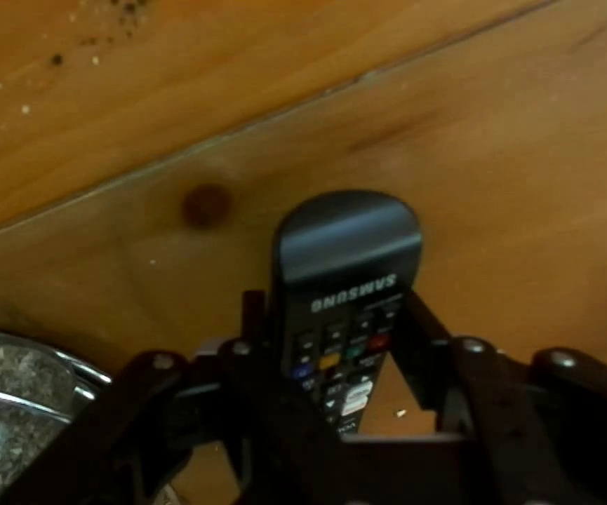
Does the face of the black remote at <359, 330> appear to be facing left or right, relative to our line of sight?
Right
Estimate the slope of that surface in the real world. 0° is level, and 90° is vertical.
19°
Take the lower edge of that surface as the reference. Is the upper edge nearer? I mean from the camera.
Yes
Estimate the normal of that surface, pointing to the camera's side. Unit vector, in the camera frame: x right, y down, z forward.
x=0.40, y=0.63, z=-0.66
